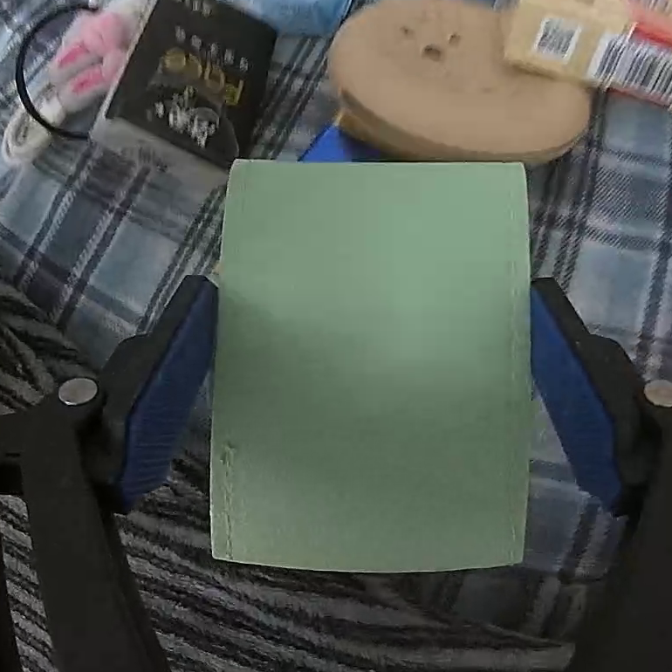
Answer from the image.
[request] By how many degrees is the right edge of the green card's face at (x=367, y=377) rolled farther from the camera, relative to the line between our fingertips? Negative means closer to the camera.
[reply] -3
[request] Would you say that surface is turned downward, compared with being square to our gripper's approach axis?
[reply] no
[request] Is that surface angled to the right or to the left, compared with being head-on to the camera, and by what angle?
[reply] 2 degrees left
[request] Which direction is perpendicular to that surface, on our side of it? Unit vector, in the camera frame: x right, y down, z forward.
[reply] [-0.09, -0.08, -0.99]
